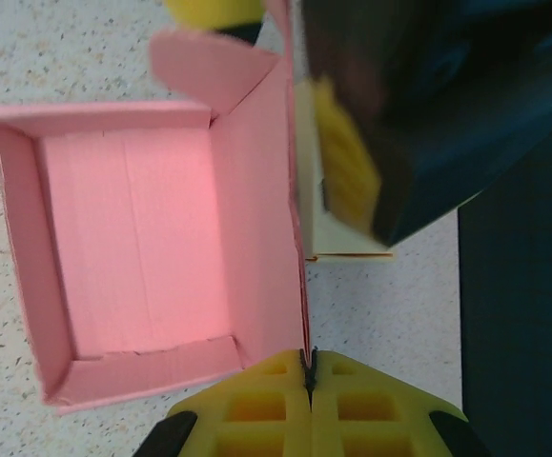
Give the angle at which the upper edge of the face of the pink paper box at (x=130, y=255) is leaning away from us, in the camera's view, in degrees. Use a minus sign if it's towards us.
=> -5
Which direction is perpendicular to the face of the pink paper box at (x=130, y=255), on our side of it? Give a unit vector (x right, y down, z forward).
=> [0.30, 0.02, -0.95]
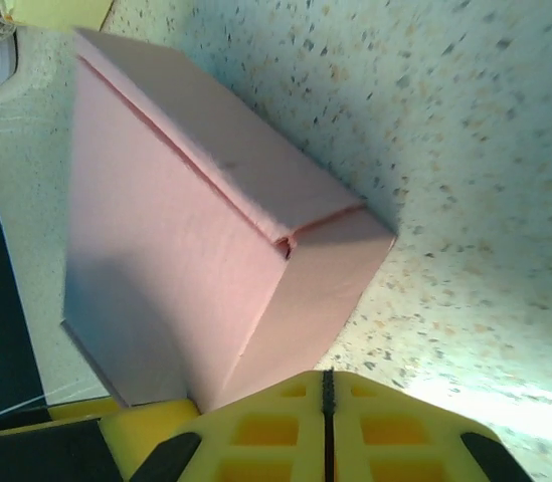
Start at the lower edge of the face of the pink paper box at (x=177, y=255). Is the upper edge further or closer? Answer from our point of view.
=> closer
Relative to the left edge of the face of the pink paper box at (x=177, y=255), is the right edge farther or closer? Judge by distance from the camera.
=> closer
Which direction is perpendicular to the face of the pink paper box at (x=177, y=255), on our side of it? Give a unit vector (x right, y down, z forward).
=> [-0.68, 0.27, -0.68]
